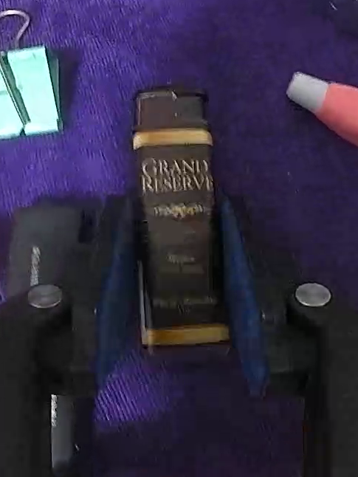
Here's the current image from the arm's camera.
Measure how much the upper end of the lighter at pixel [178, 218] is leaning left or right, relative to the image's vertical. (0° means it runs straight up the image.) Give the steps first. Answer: Ends: upper [173, 87]; lower [183, 348]
Result: 2 degrees left.
